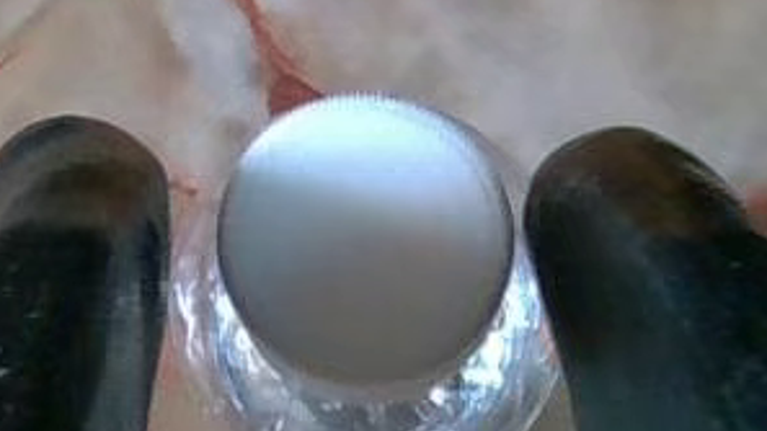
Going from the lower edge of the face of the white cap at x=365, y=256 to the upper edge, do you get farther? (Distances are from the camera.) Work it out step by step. Normal (right, down, forward): (-0.02, -0.21, -0.98)
Result: yes
